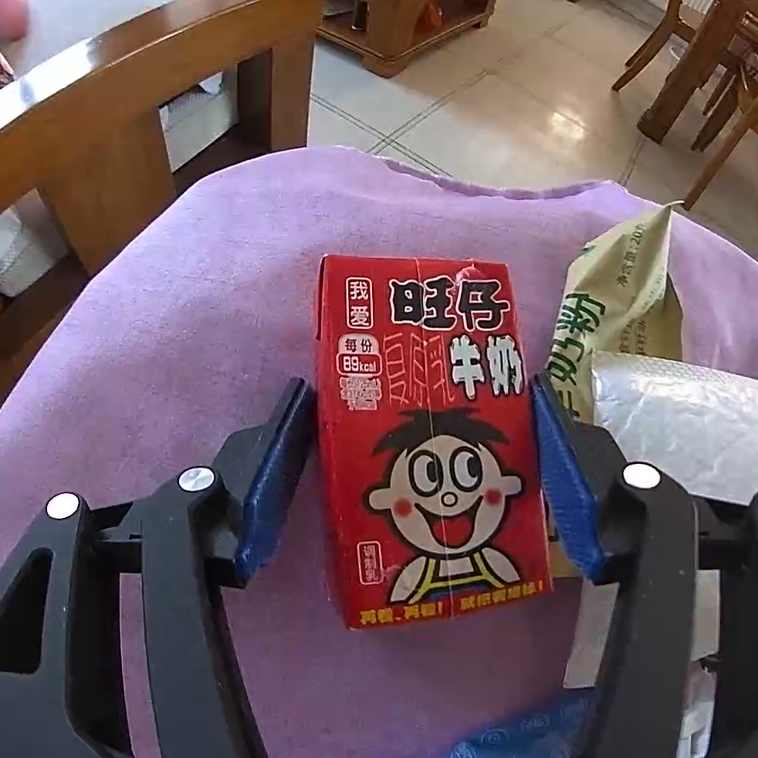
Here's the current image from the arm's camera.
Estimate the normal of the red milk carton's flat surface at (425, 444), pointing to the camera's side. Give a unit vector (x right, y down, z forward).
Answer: [0.12, -0.22, -0.97]
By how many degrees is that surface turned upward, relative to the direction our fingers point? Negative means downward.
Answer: 41
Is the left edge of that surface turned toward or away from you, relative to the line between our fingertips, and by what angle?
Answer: 11 degrees toward.
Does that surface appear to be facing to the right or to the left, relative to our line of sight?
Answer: Right.
